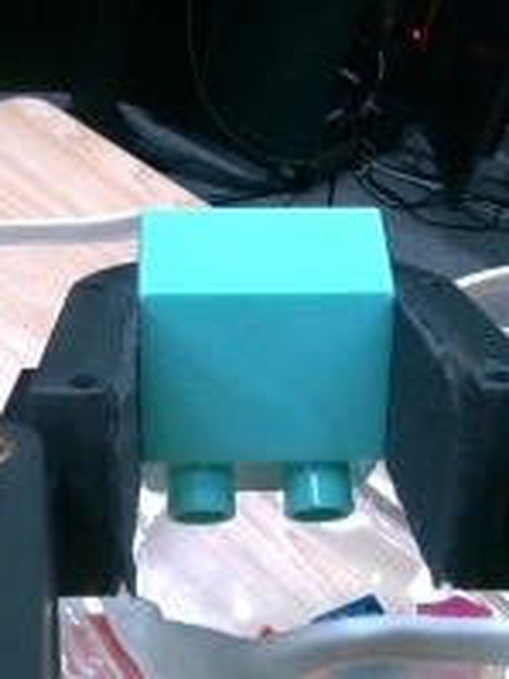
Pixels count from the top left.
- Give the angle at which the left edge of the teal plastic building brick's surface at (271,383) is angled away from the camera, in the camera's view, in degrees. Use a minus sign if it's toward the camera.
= -7
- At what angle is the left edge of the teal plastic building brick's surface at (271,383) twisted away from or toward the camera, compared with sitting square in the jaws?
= 0 degrees.
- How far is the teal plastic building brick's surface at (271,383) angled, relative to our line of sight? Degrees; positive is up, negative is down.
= -17
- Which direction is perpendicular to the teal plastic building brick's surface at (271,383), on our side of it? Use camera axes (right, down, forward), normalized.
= (0.09, 0.23, -0.97)
